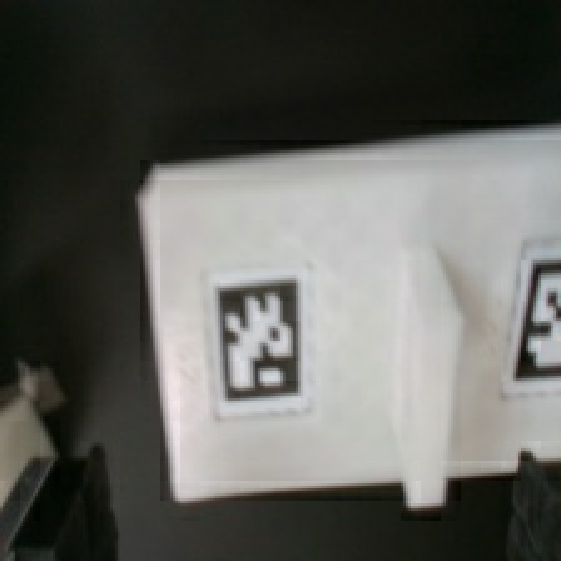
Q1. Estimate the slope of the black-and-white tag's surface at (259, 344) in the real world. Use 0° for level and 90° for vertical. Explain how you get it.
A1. Normal (right, down, forward): (-0.01, 0.45, -0.89)
Up: (0.00, 0.48, -0.88)
Result: 1°

